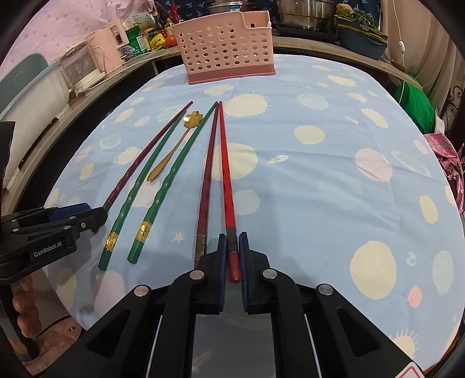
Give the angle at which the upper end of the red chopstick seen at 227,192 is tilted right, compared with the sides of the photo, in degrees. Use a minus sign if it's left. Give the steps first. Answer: Ends: upper 220,101; lower 236,282
Result: -5
